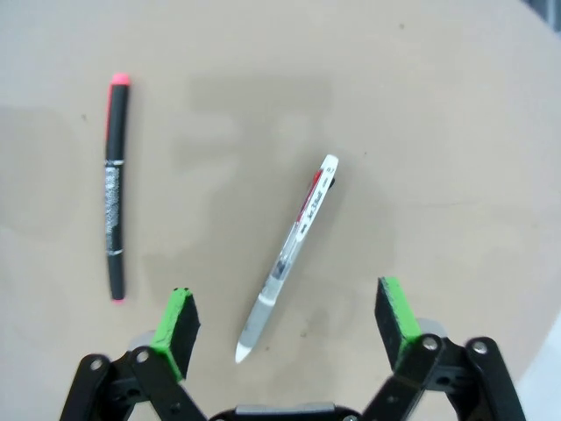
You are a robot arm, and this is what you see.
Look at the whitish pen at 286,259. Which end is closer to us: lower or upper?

upper

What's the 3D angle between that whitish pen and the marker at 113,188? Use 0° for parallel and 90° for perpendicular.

17 degrees

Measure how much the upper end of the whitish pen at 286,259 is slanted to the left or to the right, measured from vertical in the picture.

right by 25 degrees

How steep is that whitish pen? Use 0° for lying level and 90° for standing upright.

3 degrees

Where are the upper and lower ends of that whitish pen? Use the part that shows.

333,156 and 236,362

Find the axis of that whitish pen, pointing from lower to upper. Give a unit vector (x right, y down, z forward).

[0.39, -0.90, -0.21]

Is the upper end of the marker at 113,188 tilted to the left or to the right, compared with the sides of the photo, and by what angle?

right by 1 degree

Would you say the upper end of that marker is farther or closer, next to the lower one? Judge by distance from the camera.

closer

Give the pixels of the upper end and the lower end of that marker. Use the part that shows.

122,73 and 119,302

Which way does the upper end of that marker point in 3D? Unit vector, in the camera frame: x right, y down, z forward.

[0.11, -0.97, -0.21]

